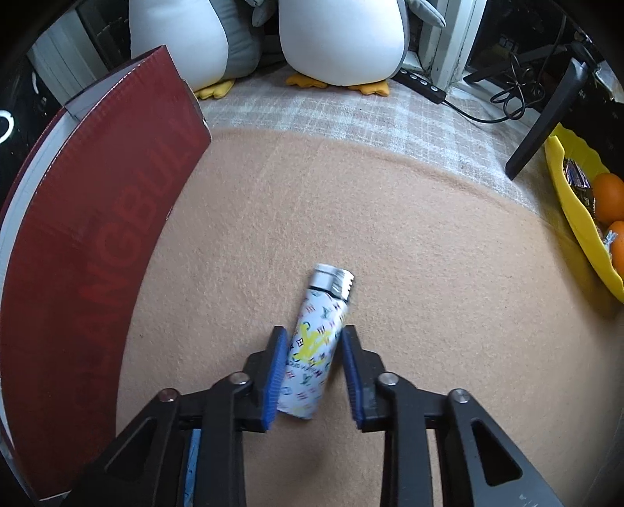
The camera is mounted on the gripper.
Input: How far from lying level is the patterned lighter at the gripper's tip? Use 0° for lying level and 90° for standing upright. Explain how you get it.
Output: Ends: lower (293, 416); upper (336, 267)
Axis, upper to lower (right, down, forward): (-0.28, 0.89, -0.35)
Up: (-0.05, -0.35, -0.93)
Result: 2 degrees.
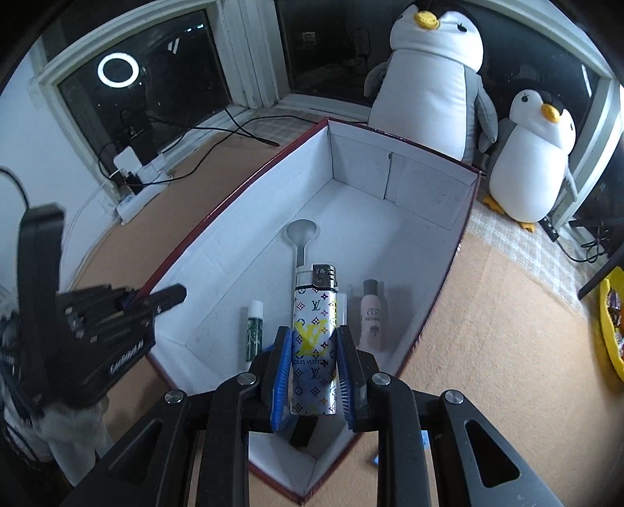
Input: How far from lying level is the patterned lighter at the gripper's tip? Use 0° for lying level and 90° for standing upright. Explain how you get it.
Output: Ends: lower (315, 415); upper (312, 264)
Axis, upper to lower (right, down, forward): (0.02, 0.89, -0.45)
Up: (-0.10, -0.54, -0.84)
Result: 7 degrees.
